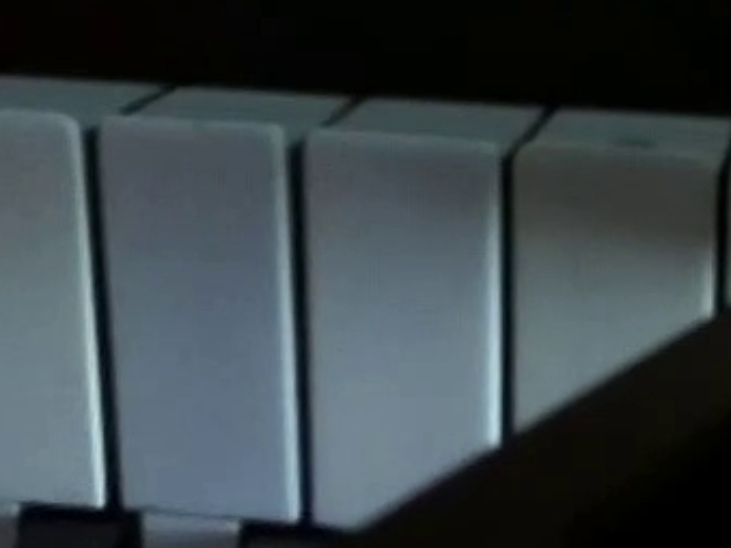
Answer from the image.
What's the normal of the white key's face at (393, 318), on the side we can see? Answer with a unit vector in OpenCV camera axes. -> (-0.31, 0.33, -0.89)
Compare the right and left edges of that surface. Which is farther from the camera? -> the left edge
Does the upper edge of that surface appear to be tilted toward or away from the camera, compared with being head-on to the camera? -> toward the camera
